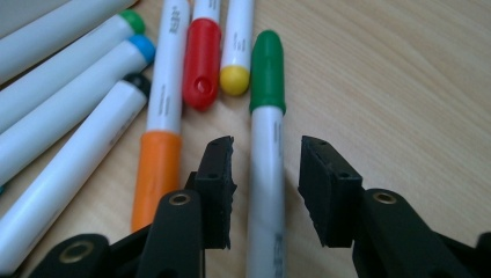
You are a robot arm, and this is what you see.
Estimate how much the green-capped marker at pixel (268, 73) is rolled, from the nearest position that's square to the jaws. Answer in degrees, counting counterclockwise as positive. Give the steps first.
Ends: upper (268, 30); lower (267, 113)
Axis, lower to upper (right, down, forward): (0.05, -0.92, 0.38)
Fingers: (-0.01, -0.29, 0.96)
Result: -3
